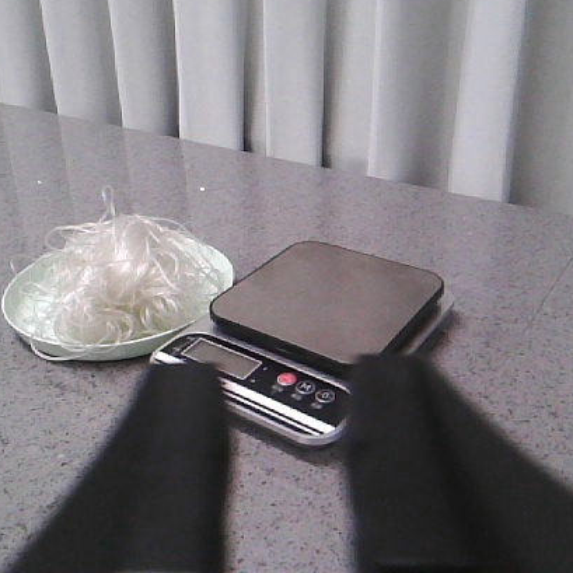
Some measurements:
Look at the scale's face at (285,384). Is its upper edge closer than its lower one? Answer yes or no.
No.
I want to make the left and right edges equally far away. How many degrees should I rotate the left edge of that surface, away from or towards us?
Turn it towards us by 7°.
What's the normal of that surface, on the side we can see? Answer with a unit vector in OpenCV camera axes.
[-0.08, -0.82, -0.57]
